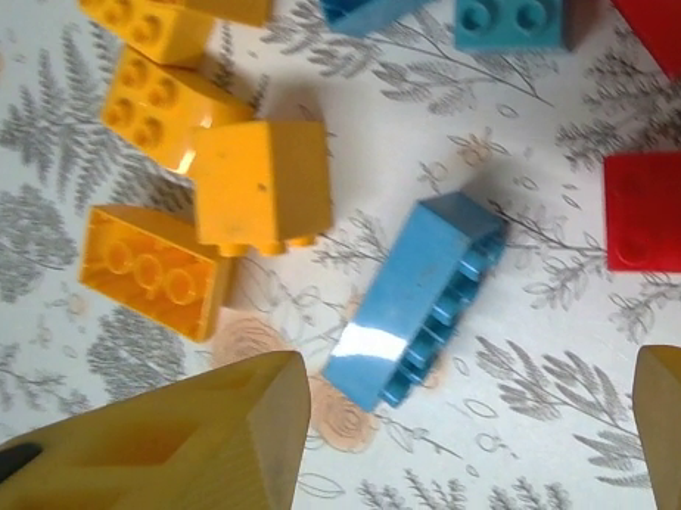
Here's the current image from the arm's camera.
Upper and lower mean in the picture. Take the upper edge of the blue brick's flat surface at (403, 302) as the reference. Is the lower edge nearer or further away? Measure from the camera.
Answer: Further away
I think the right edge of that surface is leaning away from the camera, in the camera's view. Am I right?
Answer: Nope
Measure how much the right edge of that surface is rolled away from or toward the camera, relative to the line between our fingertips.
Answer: Toward by 21 degrees
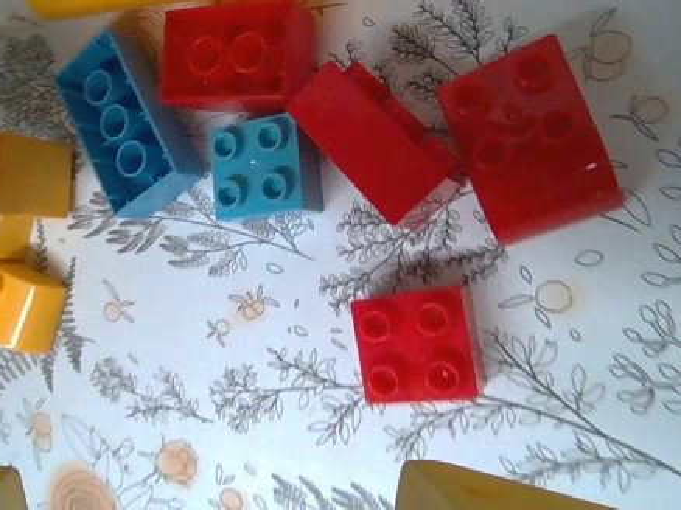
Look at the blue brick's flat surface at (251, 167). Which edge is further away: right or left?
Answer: Left
